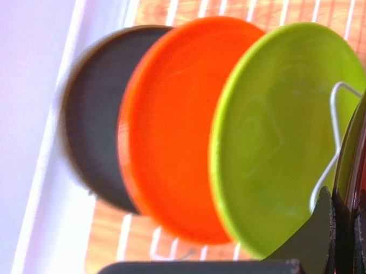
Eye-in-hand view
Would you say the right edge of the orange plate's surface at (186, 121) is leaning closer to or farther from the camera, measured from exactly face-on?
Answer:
farther
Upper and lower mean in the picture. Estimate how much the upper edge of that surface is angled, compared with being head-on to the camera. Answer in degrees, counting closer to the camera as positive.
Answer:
3
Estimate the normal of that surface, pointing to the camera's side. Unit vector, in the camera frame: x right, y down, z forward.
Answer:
x=0.48, y=0.07, z=-0.87
